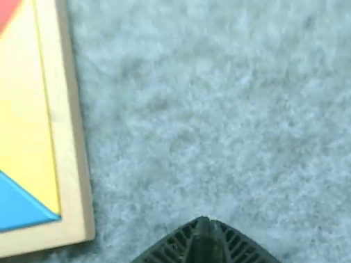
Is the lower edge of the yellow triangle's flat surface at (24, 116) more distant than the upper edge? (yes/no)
no
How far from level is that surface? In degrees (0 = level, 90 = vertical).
2°
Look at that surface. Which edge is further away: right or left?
left
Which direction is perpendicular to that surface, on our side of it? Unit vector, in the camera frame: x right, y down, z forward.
[-0.25, -0.23, -0.94]
